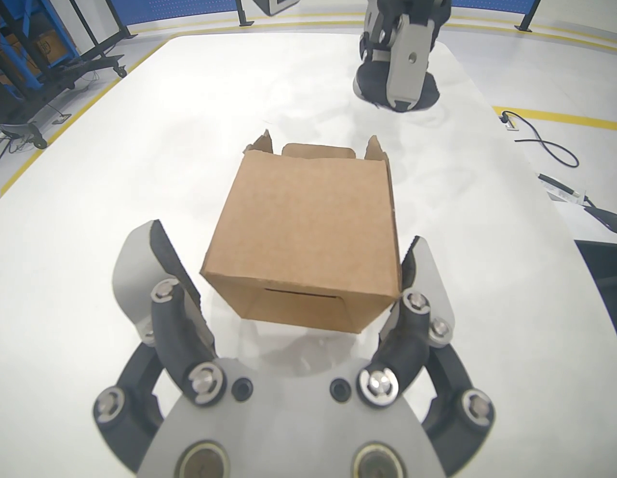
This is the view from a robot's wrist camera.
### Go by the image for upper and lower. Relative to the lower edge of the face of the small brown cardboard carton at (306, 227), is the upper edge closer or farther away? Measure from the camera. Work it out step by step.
Normal (right, down, forward): (0.01, -0.56, -0.83)
Result: Farther away

